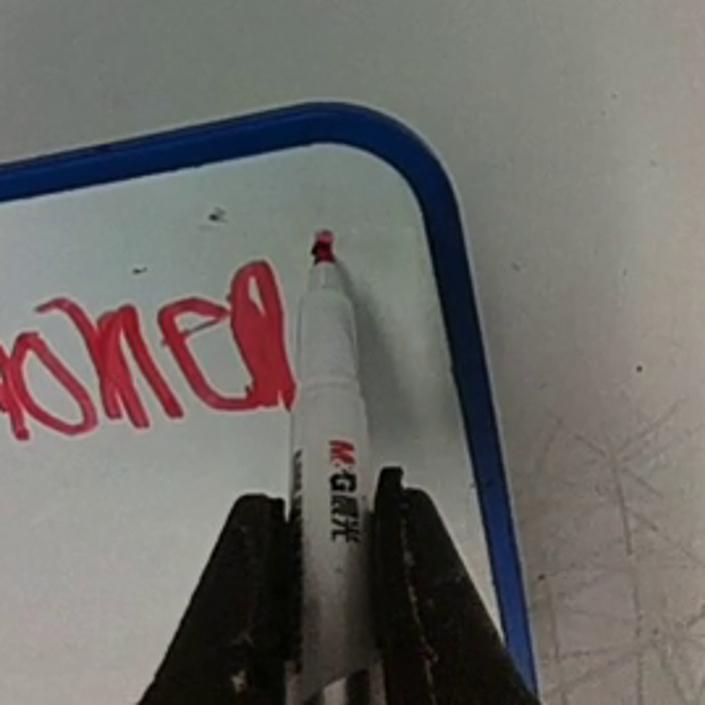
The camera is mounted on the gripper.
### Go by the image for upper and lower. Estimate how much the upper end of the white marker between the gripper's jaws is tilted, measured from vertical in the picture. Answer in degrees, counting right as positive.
-1

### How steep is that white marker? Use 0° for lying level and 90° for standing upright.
31°

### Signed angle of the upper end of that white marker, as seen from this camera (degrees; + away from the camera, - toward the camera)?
54

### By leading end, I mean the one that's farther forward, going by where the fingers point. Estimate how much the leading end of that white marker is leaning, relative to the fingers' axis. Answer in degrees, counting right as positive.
-1

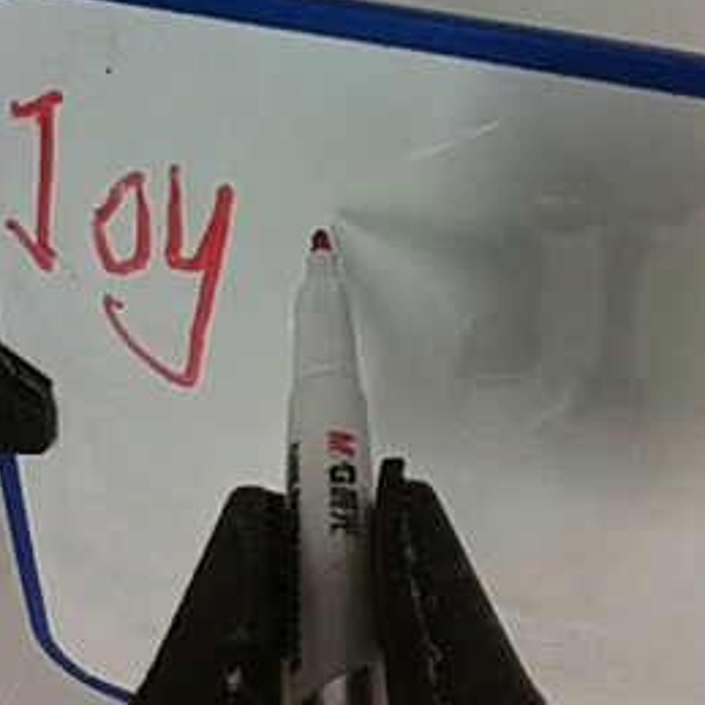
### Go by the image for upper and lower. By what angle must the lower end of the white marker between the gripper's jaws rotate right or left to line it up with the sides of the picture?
turn it 2° left

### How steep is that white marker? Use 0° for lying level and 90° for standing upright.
28°

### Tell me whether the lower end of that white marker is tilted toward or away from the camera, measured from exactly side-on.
toward

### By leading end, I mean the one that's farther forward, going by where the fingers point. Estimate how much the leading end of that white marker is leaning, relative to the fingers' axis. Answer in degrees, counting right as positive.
-1

